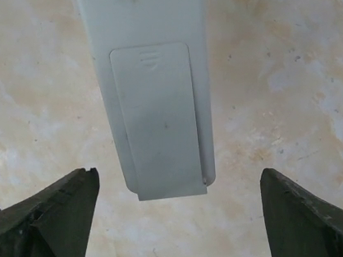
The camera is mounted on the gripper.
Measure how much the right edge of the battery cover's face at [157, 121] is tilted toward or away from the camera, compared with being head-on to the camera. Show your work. Normal (right, down, forward): (0.03, 0.56, -0.83)
Result: 0 deg.
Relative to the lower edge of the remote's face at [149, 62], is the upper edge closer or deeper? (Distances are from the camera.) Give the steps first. Normal (right, down, forward): (0.03, 0.56, -0.83)
Result: Closer.
